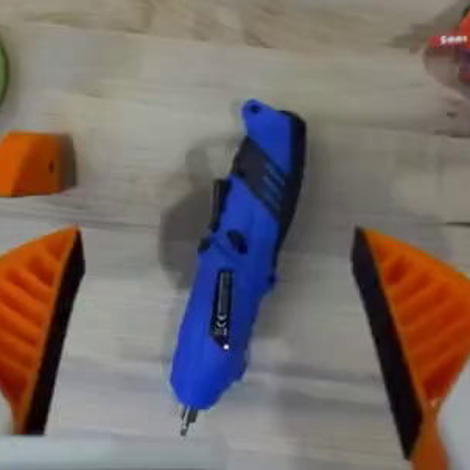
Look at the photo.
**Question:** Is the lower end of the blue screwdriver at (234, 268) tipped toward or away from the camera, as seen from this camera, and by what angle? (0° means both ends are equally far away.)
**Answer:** 7° away

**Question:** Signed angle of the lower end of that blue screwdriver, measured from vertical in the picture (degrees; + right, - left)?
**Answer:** -17

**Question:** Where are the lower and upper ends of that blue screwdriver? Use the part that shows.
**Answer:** (183, 435) and (283, 108)

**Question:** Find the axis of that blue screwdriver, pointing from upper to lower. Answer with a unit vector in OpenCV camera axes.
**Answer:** x=-0.29, y=0.95, z=0.05

